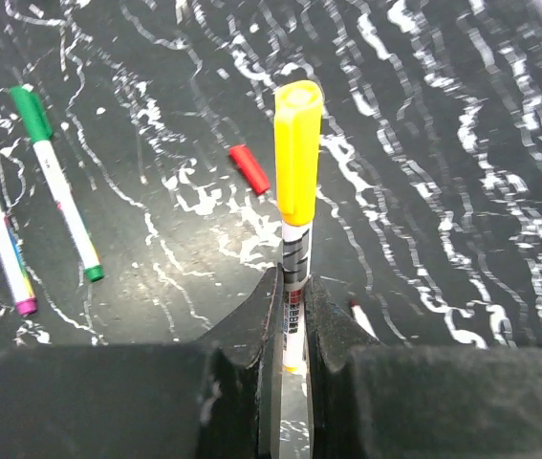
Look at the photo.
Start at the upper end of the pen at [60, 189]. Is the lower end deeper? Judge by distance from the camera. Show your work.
Ends: lower [96, 280]; upper [19, 86]
Axis, upper to lower (right, down, forward): x=0.41, y=0.91, z=-0.11
Result: no
